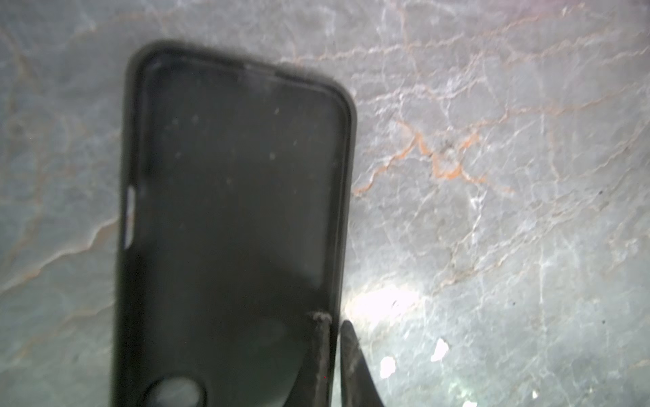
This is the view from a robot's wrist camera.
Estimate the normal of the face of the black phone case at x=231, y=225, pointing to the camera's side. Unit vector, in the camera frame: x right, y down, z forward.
x=0.22, y=0.09, z=-0.97
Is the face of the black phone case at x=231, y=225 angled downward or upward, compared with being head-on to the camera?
Downward
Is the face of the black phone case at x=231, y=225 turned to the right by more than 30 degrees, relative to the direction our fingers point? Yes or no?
No
